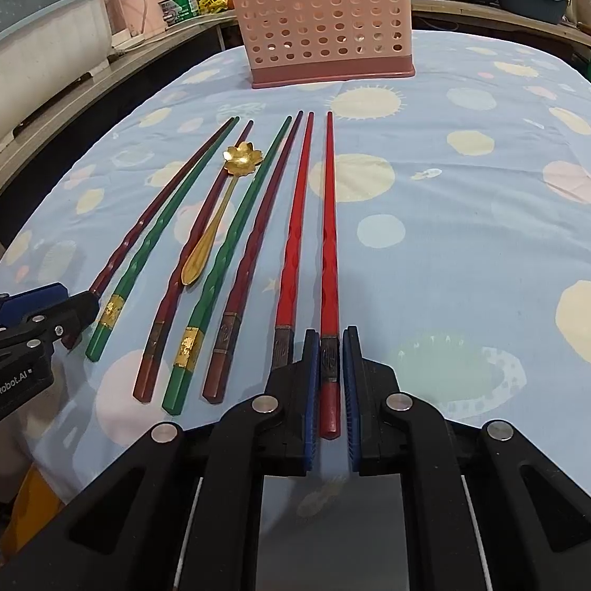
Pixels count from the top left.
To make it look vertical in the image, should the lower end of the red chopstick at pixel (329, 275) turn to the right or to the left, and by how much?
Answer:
0°.
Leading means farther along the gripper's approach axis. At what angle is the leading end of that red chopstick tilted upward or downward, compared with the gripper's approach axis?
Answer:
36° up.
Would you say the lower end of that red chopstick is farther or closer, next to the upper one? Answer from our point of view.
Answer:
Closer.
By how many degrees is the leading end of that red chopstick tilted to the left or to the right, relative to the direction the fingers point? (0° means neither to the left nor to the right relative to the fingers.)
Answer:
0°.
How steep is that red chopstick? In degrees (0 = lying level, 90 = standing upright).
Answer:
1°.
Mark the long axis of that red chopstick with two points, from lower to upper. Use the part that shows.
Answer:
(329, 439) and (329, 112)
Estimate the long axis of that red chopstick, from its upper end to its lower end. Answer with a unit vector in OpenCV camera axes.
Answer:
[-0.06, 0.84, -0.55]
